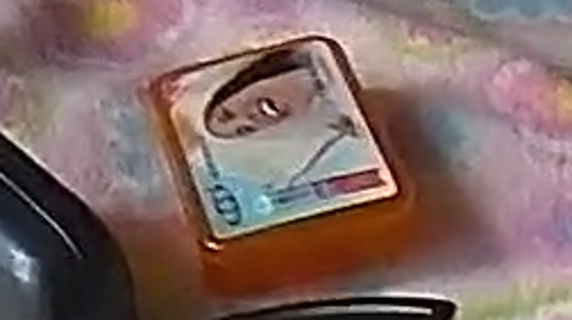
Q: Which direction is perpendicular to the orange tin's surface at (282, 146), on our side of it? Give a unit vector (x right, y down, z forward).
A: x=-0.13, y=-0.75, z=-0.65
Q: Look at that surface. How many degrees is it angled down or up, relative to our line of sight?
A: Up by 50°.
